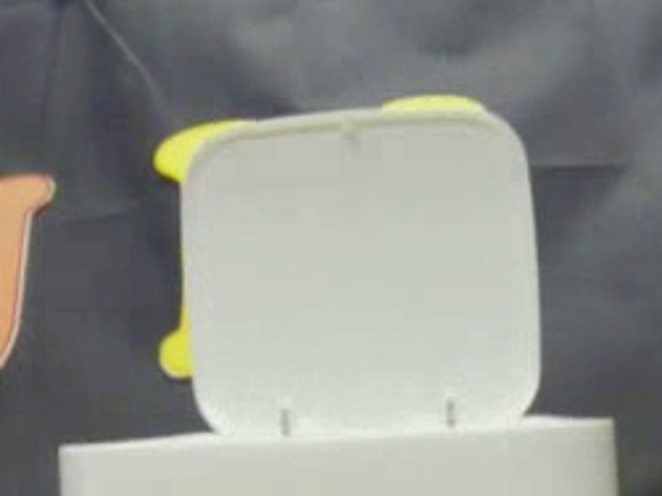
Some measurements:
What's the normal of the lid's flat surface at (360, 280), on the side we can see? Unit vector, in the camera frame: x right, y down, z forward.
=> [-0.13, -0.16, -0.98]
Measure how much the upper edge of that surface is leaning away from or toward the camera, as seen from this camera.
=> Away from the camera by 7 degrees.
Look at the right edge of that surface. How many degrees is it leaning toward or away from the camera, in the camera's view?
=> Toward the camera by 5 degrees.
